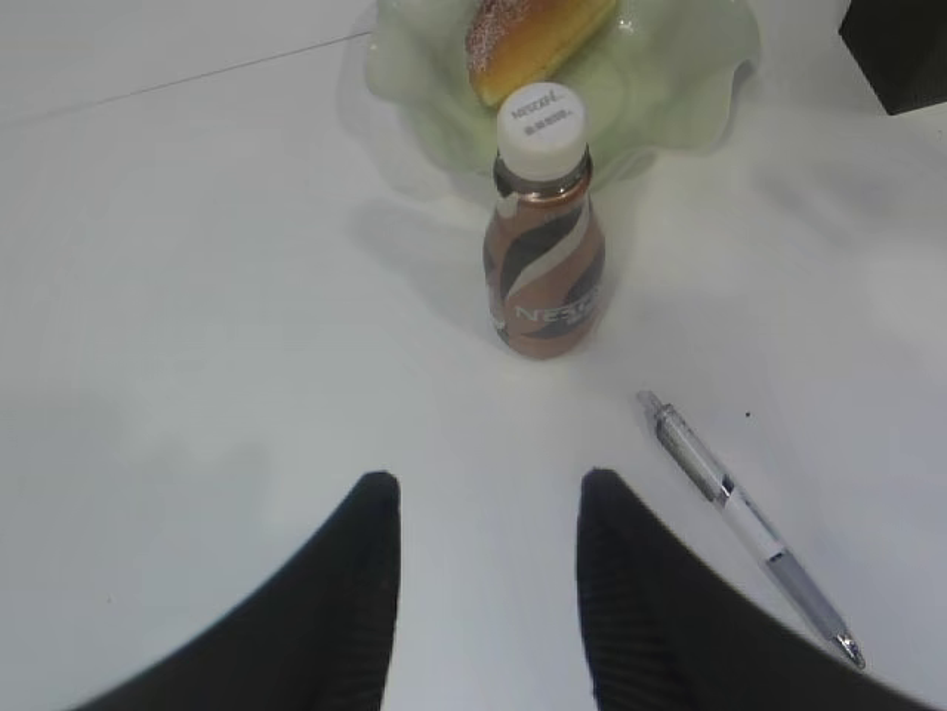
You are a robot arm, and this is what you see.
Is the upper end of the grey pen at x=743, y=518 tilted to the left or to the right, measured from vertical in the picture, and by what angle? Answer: 39° to the left
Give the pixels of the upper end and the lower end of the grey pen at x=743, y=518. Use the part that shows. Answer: x=640, y=392 and x=866, y=666
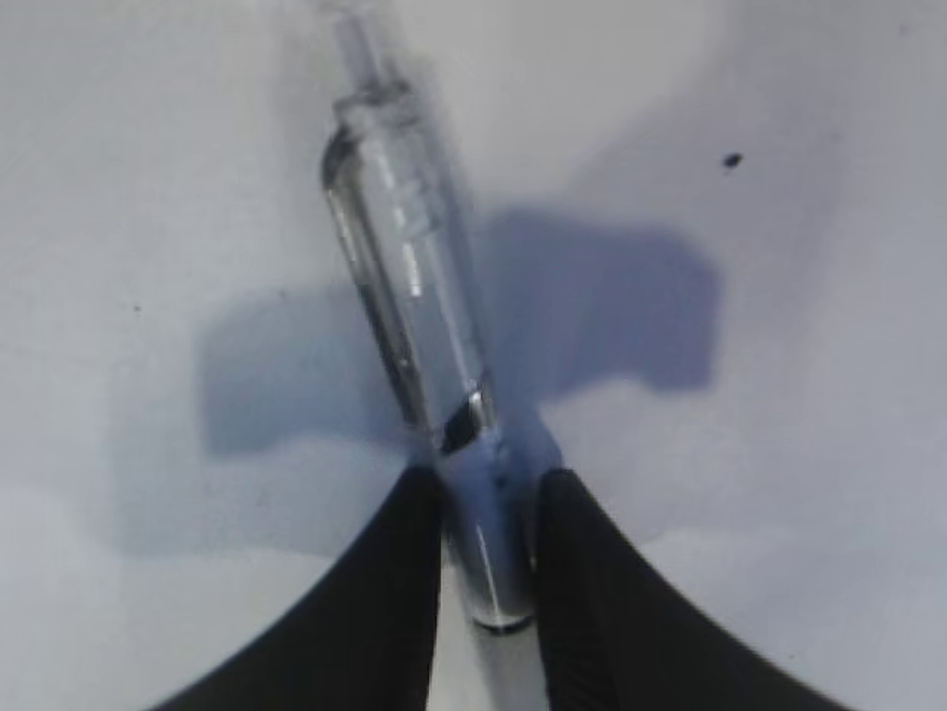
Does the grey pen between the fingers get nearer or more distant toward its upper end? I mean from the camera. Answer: nearer
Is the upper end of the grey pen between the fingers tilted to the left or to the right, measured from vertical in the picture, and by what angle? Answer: 16° to the left
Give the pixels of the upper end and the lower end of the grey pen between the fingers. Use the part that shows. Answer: x=334, y=13 and x=515, y=628
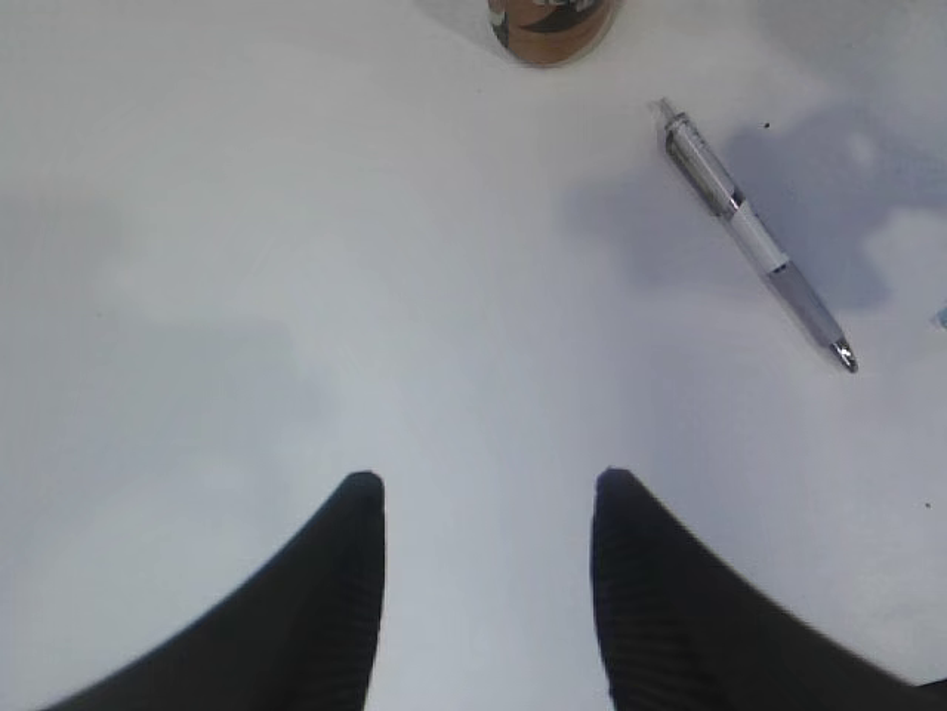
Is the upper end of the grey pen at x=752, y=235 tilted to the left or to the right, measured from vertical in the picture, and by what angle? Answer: 37° to the left
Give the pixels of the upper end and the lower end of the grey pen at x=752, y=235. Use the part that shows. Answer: x=654, y=105 and x=856, y=371
